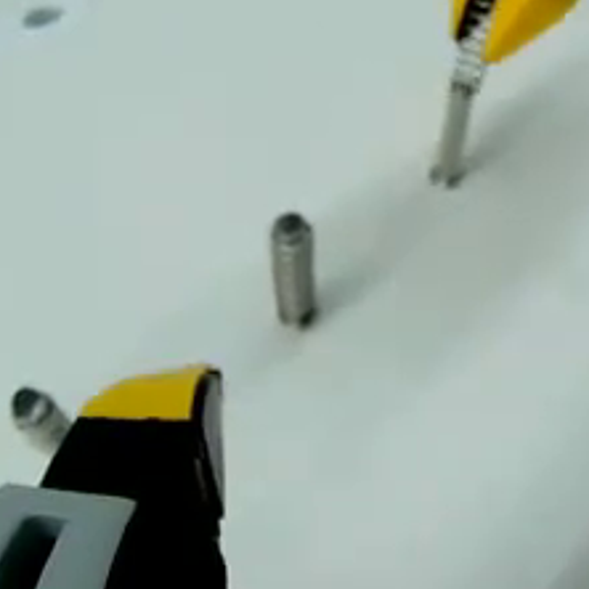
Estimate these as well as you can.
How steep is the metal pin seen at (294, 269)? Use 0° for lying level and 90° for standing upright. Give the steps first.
Ends: upper (289, 213); lower (299, 325)
Axis, lower to upper (right, down, forward): x=-0.05, y=-0.58, z=-0.81
Up: x=-0.05, y=-0.57, z=-0.82
Result: 89 deg
